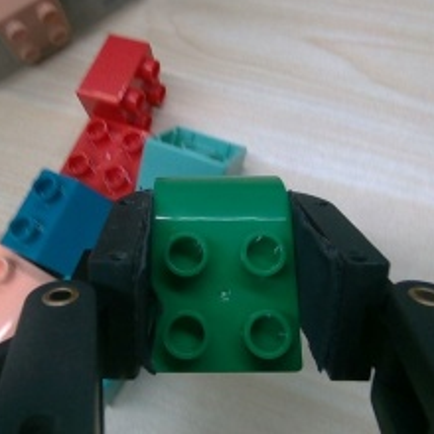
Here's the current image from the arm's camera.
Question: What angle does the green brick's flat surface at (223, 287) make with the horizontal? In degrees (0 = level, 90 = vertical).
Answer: 15 deg

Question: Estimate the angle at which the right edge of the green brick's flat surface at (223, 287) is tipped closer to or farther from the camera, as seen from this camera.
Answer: 3 deg farther

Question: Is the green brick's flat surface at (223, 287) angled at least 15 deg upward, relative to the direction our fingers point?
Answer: yep

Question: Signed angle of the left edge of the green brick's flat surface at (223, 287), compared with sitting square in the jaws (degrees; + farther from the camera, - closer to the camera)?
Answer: 2

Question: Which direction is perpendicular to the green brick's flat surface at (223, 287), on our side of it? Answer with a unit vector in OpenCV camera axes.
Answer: (0.04, -0.10, -0.99)

